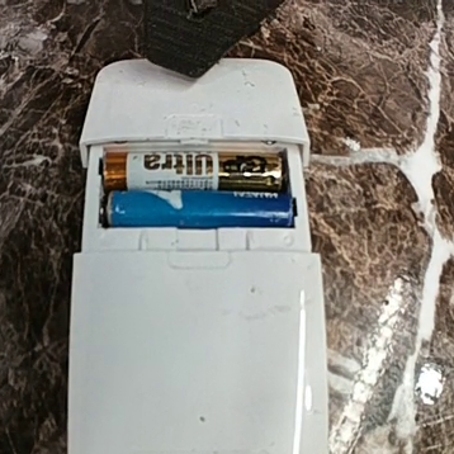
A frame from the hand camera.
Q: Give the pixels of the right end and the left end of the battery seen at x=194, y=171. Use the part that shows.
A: x=284, y=171 and x=103, y=174
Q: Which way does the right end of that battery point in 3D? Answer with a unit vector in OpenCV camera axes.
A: x=1.00, y=-0.01, z=0.09
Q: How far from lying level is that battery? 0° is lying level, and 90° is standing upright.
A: 1 degree.
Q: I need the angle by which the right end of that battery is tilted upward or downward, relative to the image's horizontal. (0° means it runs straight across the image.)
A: Upward by 1 degree.
